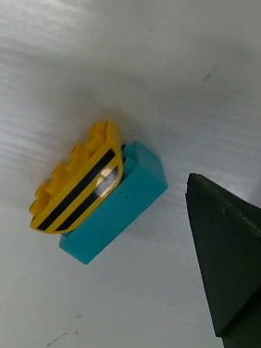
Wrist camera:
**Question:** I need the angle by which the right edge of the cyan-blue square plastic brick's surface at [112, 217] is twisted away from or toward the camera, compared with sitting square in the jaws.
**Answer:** 0°

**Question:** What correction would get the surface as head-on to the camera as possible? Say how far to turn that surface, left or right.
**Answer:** turn it 1° left

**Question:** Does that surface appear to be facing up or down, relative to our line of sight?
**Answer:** down

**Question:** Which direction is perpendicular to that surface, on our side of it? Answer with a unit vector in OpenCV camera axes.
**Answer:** [0.06, 0.47, -0.88]

